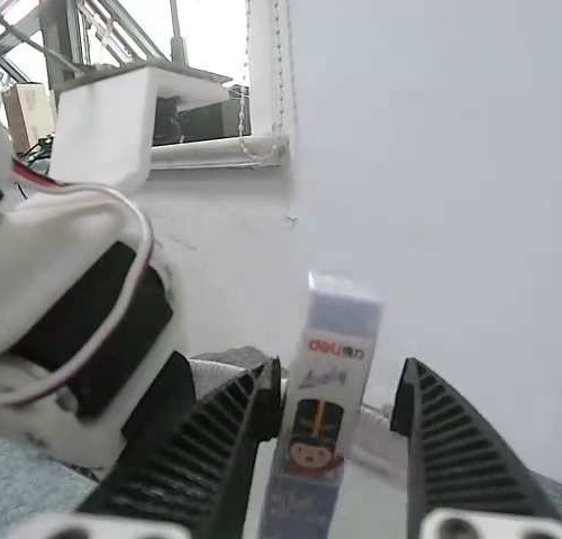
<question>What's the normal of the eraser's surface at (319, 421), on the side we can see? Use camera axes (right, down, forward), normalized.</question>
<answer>[-0.03, 0.17, -0.99]</answer>
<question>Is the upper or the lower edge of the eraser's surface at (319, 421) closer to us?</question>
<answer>upper</answer>
